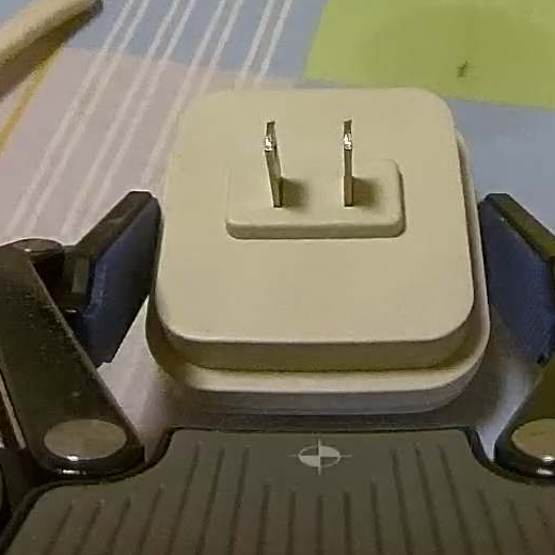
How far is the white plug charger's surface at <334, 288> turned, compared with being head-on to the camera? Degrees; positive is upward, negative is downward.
28

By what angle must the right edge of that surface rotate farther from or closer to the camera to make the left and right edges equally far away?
turn it 1 degree farther from the camera

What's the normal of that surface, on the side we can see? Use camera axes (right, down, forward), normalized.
[-0.08, -0.48, -0.87]

